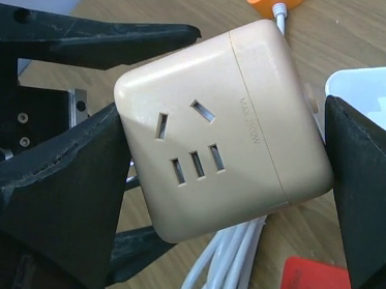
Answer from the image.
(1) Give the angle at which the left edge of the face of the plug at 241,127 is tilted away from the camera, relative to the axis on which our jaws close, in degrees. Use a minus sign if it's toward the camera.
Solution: 8
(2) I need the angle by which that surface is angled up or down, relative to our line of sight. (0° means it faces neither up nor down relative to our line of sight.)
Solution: 4 deg down
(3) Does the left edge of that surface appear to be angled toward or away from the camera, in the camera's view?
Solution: away
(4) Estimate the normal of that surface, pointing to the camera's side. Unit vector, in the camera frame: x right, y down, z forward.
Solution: [-0.26, 0.10, -0.96]
